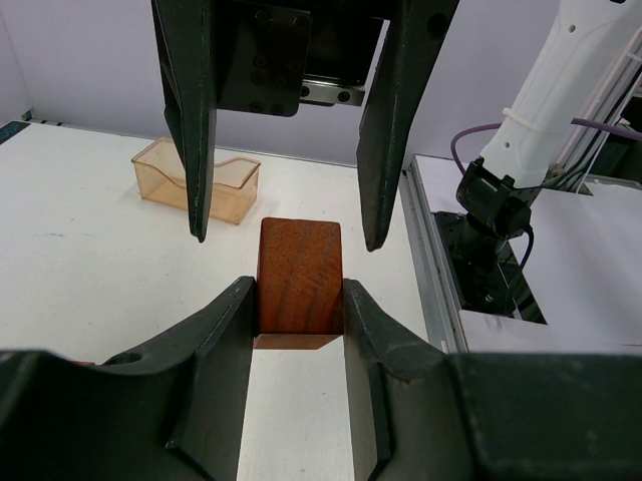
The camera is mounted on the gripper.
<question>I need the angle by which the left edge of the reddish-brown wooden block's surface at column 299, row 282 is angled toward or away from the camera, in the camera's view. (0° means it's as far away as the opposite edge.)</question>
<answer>6 deg toward</answer>
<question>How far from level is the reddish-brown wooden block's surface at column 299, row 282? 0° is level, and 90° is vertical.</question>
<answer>27 deg</answer>
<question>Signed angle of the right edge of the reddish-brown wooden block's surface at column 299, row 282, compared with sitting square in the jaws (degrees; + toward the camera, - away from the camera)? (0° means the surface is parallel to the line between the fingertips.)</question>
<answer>-8</answer>
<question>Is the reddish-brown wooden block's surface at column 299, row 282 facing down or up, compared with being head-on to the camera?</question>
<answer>Up</answer>
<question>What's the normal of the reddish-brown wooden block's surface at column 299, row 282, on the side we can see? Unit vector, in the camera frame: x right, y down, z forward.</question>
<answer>[0.15, -0.38, -0.91]</answer>
